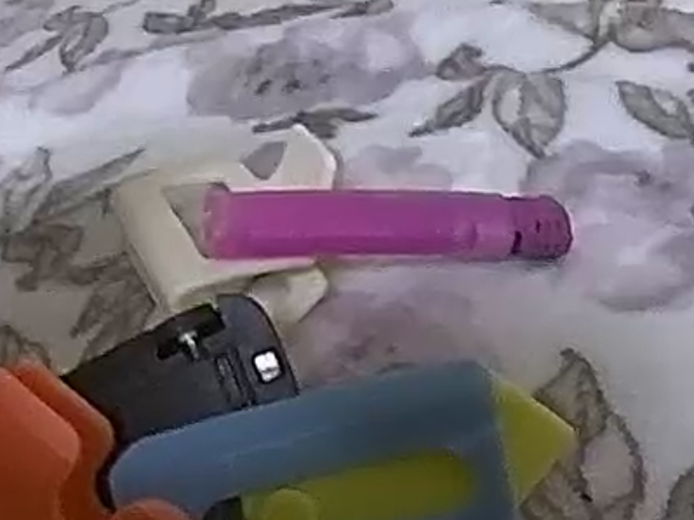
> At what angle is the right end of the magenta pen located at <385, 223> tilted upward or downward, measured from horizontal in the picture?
0°
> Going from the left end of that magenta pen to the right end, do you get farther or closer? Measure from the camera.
Farther
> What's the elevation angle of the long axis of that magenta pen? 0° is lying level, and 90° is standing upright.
21°
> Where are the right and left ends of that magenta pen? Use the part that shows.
<572, 229> and <198, 229>
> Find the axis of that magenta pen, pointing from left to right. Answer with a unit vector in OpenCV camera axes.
x=0.98, y=0.00, z=0.19
